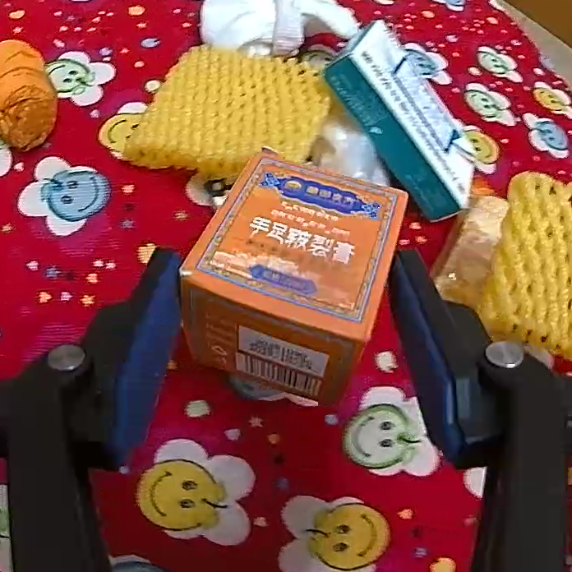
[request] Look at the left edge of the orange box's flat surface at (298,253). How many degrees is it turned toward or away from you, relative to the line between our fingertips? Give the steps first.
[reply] Normal (right, down, forward): (0.06, -0.48, -0.88)
Line between the fingertips: (1.00, 0.00, 0.00)
Result: 3 degrees toward.
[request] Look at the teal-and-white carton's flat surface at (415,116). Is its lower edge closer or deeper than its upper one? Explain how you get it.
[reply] Normal (right, down, forward): (0.67, -0.20, -0.72)
Result: Closer.
